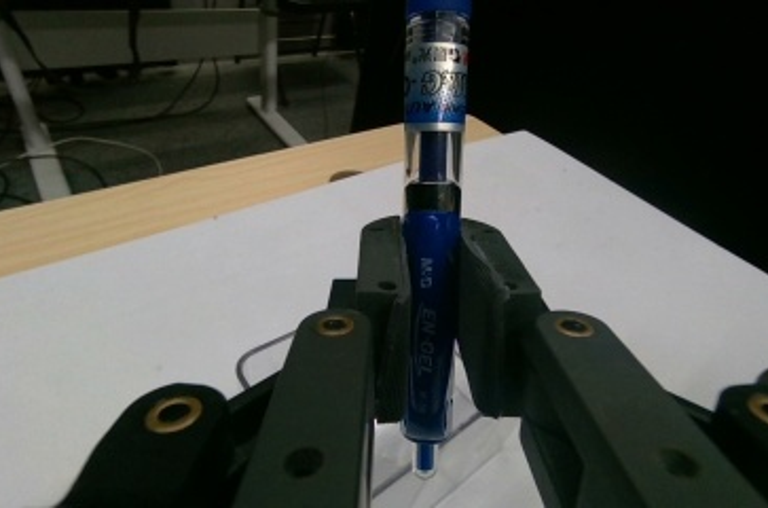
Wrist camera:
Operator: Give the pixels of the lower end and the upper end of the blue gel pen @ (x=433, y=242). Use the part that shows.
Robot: (x=427, y=477) and (x=439, y=0)
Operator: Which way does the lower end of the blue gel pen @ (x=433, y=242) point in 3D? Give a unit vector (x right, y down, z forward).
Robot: [-0.01, 0.99, 0.11]
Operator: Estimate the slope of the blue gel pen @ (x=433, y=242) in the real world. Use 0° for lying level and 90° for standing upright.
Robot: 53 deg
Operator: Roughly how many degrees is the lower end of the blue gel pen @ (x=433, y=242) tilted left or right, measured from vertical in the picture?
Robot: 1 deg left
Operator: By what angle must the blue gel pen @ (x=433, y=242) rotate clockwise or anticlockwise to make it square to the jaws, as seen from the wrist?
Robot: turn it 1 deg anticlockwise
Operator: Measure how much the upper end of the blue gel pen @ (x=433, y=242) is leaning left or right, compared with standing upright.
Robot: 19 deg left
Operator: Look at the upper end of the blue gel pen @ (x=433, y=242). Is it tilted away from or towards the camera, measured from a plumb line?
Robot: away
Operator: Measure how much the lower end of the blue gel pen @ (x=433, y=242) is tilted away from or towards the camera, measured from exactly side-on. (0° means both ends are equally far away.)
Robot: 6 deg away
